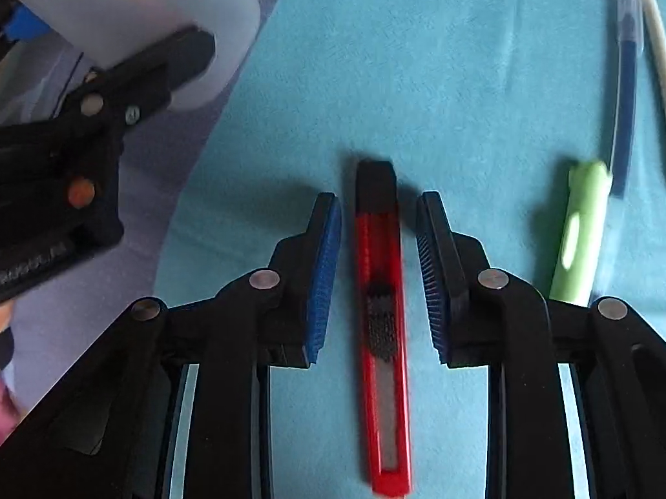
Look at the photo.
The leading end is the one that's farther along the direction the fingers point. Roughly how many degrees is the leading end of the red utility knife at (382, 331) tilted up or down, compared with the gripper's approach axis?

up by 55°

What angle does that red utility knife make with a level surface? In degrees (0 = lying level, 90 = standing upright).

3°

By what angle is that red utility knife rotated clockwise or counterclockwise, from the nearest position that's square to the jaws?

counterclockwise by 4°

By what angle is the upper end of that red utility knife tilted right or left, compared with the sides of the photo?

left by 3°

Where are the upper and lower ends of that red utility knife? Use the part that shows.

(373, 160) and (392, 497)

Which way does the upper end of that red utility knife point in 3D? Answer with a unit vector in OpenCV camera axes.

[-0.03, -1.00, -0.02]

